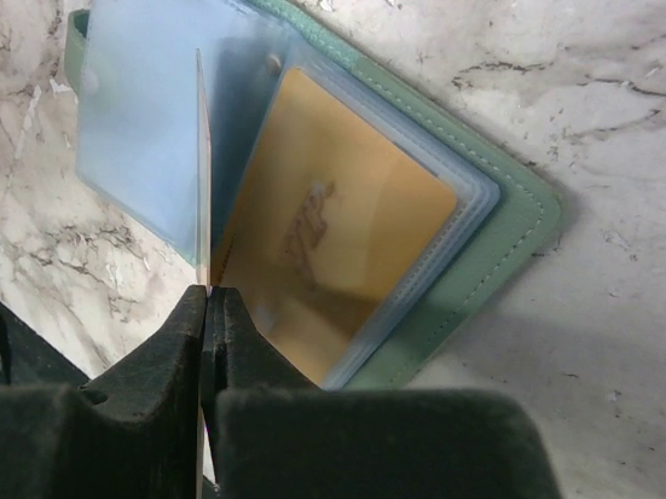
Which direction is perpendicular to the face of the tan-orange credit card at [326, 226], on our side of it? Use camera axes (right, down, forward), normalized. [-0.52, 0.31, -0.79]
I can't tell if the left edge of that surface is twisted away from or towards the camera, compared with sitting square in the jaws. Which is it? Away
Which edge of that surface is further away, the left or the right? Left
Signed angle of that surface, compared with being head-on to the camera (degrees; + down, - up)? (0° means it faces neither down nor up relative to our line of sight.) 19
